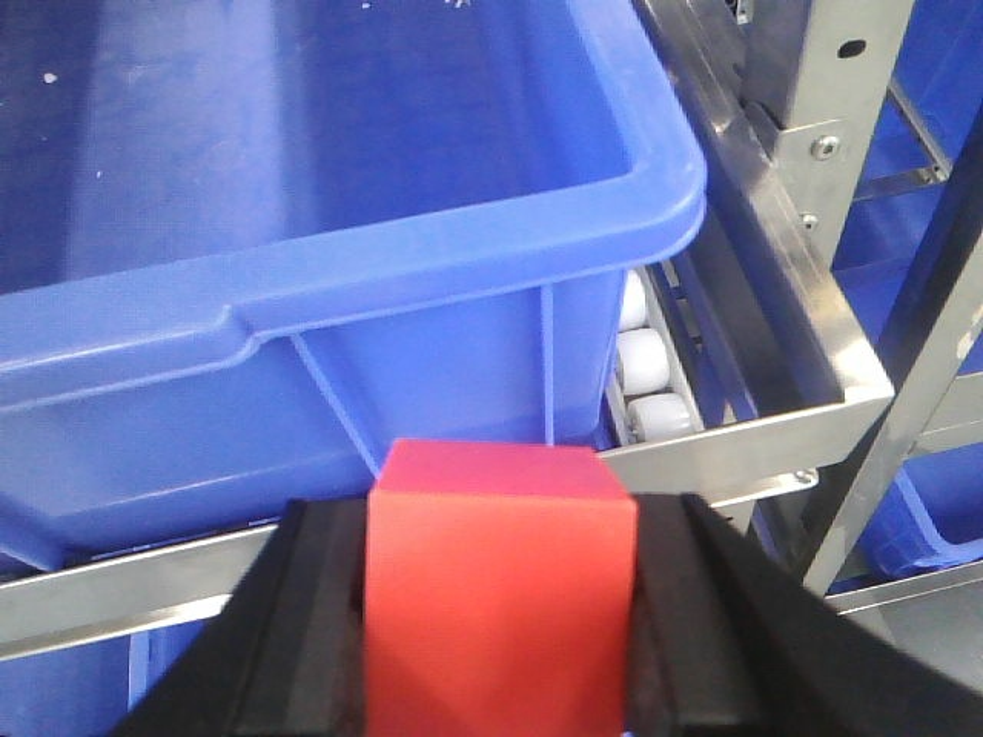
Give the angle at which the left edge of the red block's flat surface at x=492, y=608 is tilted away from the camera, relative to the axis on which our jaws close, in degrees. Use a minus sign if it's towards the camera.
-5

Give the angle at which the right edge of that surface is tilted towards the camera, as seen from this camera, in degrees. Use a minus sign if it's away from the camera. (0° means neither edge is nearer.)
-6

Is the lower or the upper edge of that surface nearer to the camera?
Upper

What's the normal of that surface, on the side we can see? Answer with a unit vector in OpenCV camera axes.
x=0.09, y=0.16, z=-0.98

